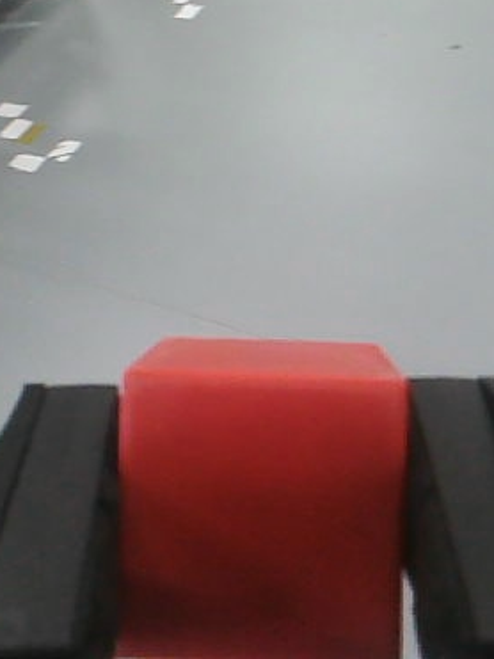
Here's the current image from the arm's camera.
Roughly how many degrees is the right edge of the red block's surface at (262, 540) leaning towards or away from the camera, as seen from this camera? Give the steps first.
Normal (right, down, forward): [0.01, 0.36, -0.93]
Result: 2 degrees away from the camera.
